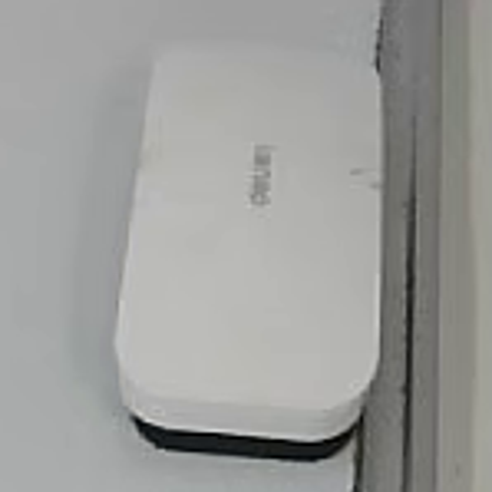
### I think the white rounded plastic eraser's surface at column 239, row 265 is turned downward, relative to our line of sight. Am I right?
no

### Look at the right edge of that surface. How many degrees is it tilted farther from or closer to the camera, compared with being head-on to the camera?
farther by 3°

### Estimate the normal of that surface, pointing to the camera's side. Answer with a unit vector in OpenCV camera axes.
x=0.04, y=-0.72, z=-0.69

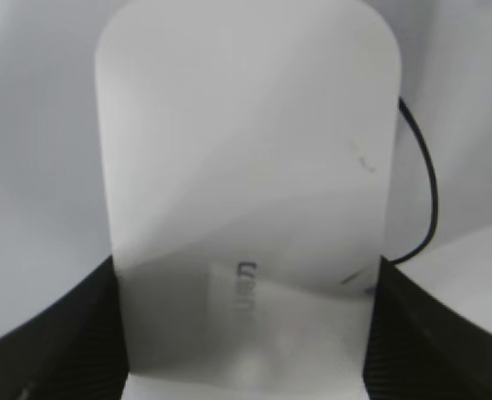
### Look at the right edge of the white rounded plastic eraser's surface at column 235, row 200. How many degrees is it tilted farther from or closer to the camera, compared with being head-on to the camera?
closer by 4°

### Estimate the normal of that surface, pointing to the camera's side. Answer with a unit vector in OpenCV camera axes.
x=-0.04, y=0.27, z=-0.96

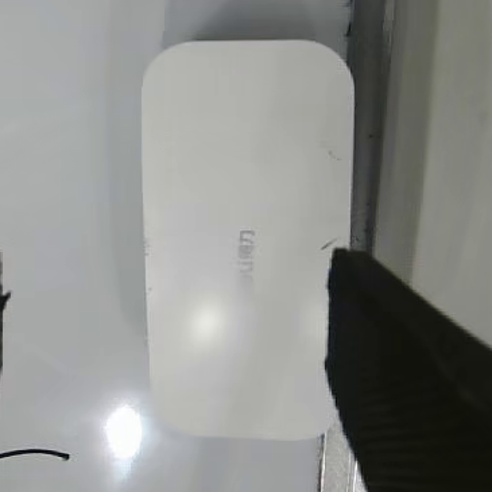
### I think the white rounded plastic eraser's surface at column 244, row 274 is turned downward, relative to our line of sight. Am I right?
yes

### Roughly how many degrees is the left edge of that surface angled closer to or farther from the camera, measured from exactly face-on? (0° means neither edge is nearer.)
farther by 3°

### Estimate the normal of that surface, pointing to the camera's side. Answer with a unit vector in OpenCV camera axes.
x=-0.04, y=0.40, z=-0.91

